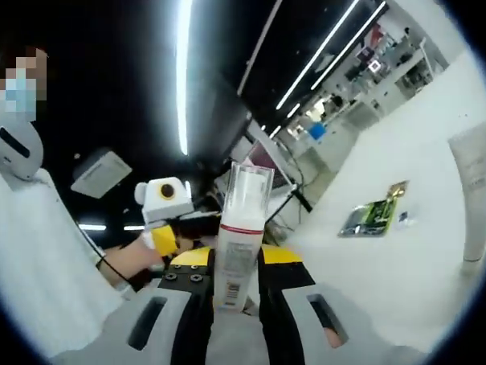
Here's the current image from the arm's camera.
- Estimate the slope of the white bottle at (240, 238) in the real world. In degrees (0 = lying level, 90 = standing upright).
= 42°.
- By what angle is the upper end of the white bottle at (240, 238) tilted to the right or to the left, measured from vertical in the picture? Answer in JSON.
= {"direction": "right", "degrees": 10}
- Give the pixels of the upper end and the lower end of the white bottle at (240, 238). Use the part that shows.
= (251, 165) and (227, 309)
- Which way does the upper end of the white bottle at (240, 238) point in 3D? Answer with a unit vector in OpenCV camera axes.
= [0.15, -0.99, -0.01]
